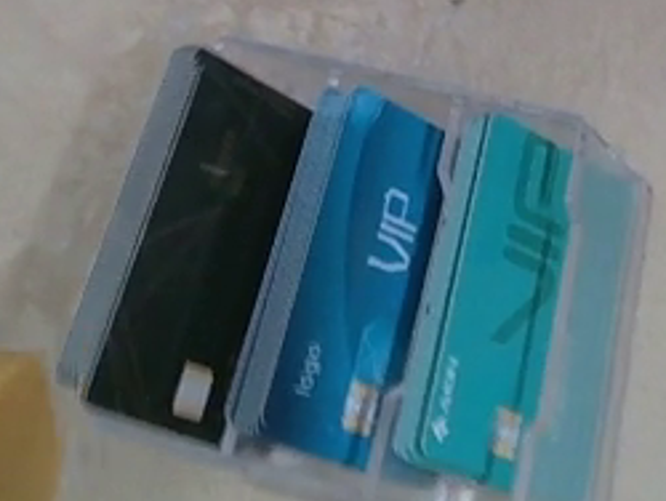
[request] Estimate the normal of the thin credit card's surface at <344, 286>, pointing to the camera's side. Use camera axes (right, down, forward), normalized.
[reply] [0.51, -0.06, -0.86]
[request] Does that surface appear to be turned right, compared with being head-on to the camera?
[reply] yep
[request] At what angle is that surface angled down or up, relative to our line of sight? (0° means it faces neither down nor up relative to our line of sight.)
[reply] 2° up
